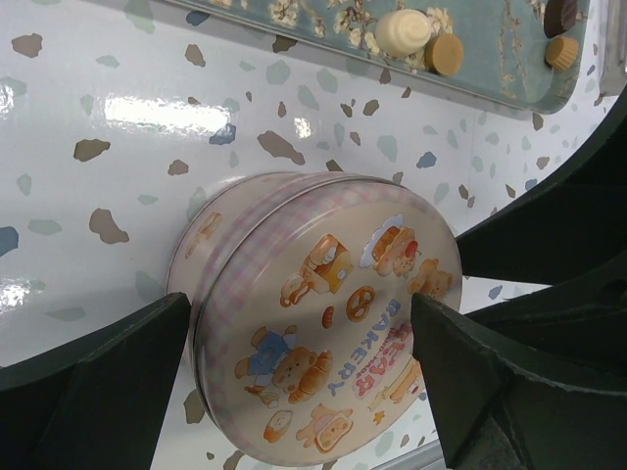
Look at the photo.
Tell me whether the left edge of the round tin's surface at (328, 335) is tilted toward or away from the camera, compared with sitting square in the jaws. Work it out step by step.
Normal (right, down, forward): (0.52, 0.25, -0.82)
Line between the fingertips: (1.00, 0.00, 0.00)
Result: Toward the camera.
